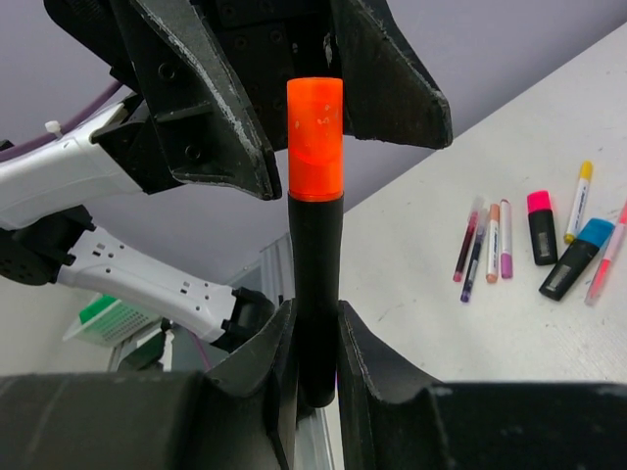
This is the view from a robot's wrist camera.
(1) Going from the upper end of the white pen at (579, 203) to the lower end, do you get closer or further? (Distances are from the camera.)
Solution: closer
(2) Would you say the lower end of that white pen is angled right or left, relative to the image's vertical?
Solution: left
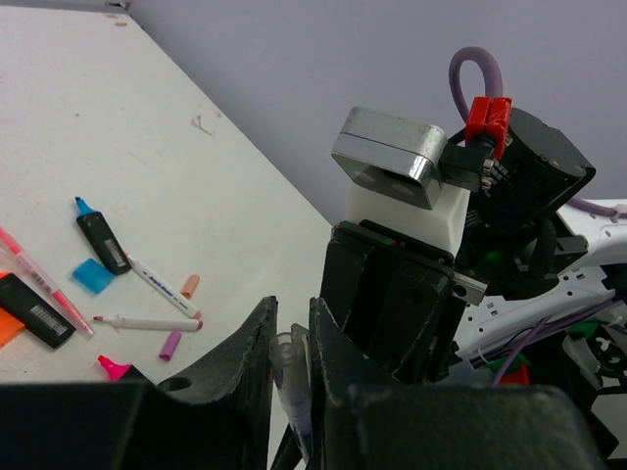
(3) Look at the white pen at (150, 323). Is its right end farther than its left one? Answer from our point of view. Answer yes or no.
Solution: yes
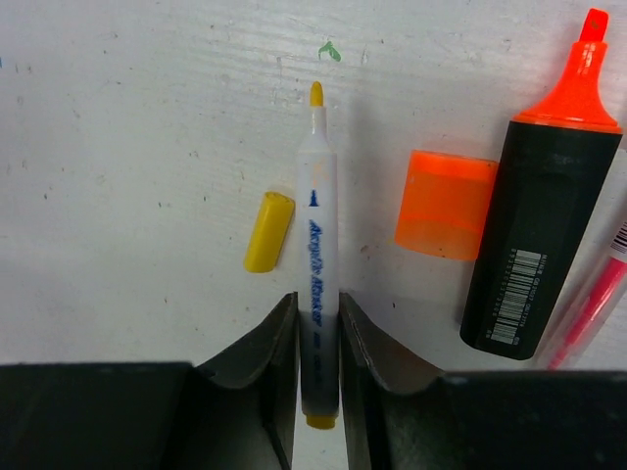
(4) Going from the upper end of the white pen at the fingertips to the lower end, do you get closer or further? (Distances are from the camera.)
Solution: further
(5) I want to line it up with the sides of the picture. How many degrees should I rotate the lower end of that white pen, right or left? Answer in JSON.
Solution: {"turn": "left", "degrees": 1}
